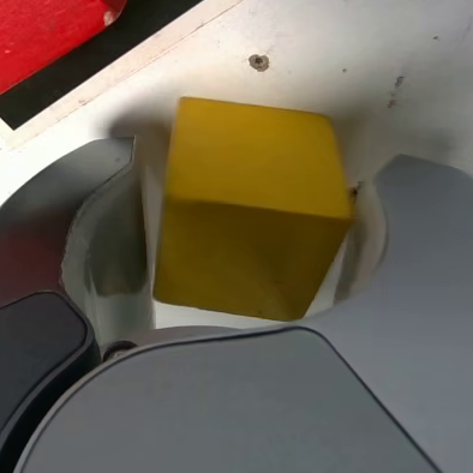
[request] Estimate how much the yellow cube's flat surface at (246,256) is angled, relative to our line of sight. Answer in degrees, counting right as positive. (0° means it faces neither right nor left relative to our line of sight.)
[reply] -1
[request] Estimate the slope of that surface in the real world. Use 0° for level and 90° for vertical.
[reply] 5°
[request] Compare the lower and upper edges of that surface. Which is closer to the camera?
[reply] the upper edge
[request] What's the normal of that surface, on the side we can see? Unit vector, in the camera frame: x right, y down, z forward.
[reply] [-0.02, 0.68, -0.73]
